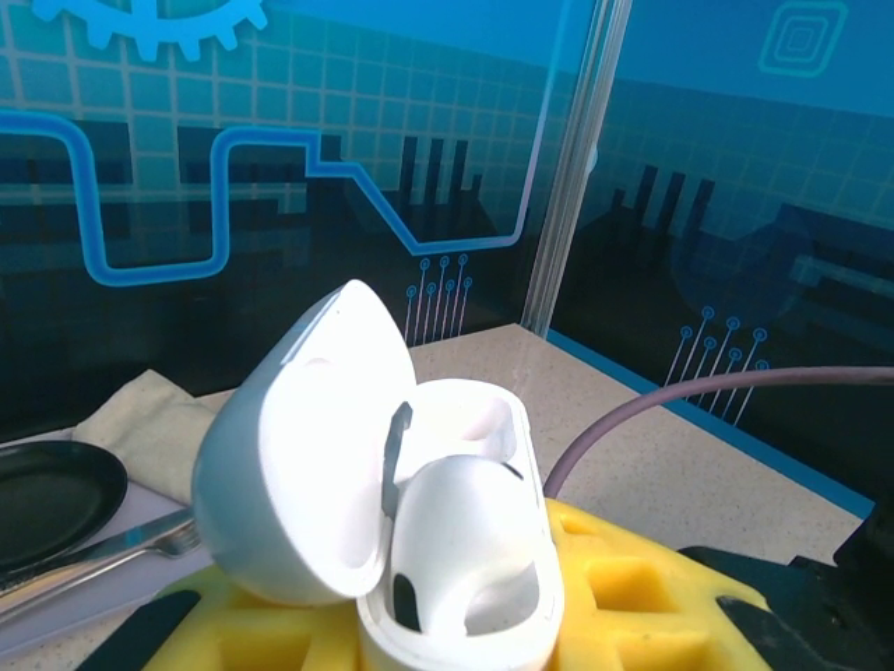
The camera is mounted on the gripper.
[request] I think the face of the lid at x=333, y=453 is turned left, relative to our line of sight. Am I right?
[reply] no
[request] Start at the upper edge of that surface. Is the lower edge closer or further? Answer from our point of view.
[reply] closer
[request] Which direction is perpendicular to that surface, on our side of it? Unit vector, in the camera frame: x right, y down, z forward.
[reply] (0.85, -0.43, -0.31)
